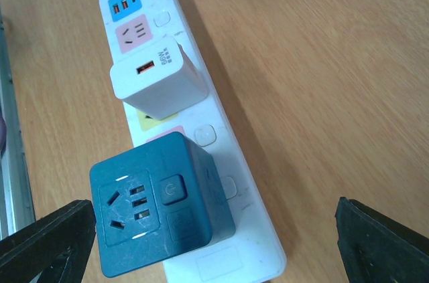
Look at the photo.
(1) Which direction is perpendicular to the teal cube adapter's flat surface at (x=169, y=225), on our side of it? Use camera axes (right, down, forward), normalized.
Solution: (-0.26, -0.25, -0.93)
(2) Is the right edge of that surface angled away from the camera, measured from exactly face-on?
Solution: no
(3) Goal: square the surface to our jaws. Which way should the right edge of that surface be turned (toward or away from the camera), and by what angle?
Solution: turn it 15° away from the camera
